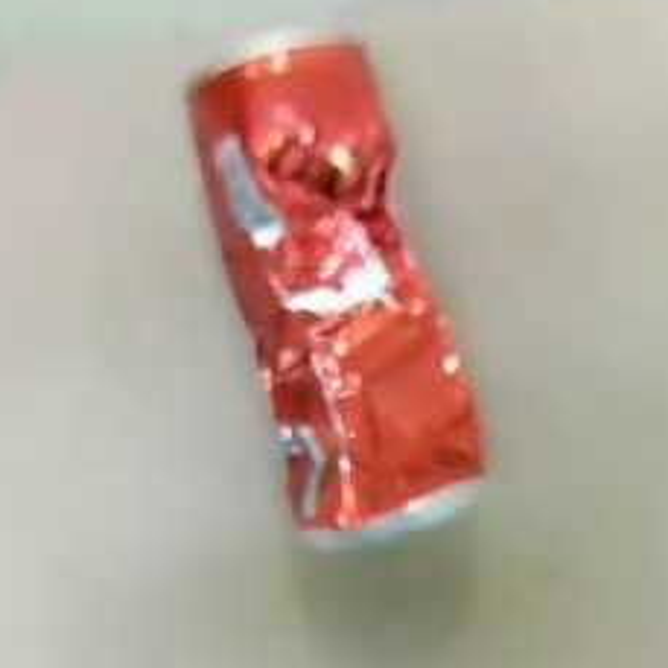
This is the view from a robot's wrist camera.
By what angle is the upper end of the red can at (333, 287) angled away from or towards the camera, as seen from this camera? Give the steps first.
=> Ends: upper (261, 47); lower (403, 527)
Axis, lower to upper (right, down, forward): (-0.28, -0.96, 0.05)
Result: 6 deg away from the camera
